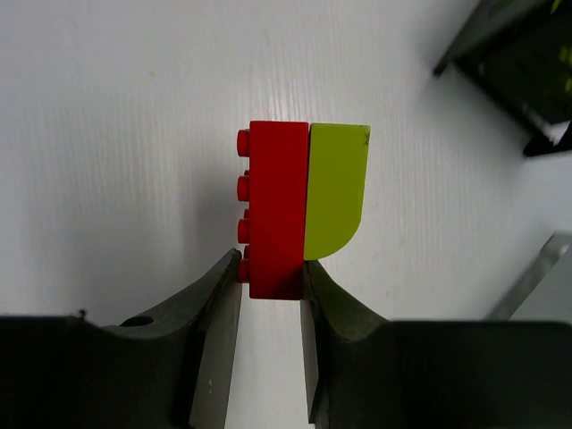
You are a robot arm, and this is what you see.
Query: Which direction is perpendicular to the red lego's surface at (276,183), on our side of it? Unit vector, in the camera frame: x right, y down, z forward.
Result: (0.00, 0.16, -0.99)
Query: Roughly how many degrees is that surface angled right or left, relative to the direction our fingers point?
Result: 0°
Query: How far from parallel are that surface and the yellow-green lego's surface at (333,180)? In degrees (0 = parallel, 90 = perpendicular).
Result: 1°
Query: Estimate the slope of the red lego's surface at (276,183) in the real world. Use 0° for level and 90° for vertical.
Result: 15°
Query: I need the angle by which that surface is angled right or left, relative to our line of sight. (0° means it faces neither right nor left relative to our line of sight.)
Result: left by 1°
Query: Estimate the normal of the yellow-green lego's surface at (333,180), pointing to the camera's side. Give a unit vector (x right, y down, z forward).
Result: (-0.01, 0.17, -0.99)
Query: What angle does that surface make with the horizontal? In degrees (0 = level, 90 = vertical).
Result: 16°
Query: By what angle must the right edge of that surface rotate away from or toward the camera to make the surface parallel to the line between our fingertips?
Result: 0°
